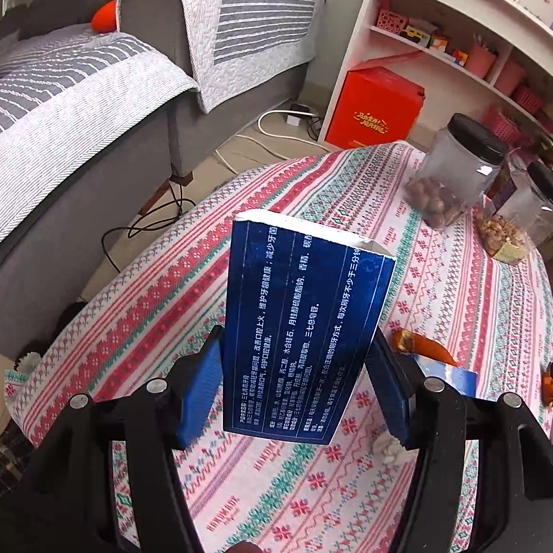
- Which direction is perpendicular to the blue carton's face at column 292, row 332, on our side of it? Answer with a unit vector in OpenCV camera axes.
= [-0.03, 0.32, -0.95]
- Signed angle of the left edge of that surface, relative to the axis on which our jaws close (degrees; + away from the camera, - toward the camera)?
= -1
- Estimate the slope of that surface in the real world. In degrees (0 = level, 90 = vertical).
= 51°.
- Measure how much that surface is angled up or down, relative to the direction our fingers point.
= 0°.
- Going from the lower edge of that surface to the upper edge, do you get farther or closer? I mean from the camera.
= Closer.
